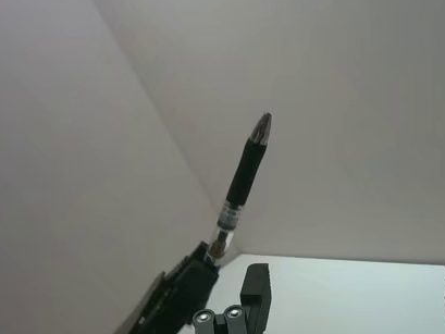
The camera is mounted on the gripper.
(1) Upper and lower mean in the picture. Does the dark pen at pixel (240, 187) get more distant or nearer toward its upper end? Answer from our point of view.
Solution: nearer
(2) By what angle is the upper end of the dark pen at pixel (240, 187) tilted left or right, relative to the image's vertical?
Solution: right by 20°
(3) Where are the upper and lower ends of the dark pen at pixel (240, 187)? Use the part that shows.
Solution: (267, 112) and (213, 263)
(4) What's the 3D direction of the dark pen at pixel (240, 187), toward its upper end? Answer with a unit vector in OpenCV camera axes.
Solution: x=0.30, y=-0.90, z=-0.33
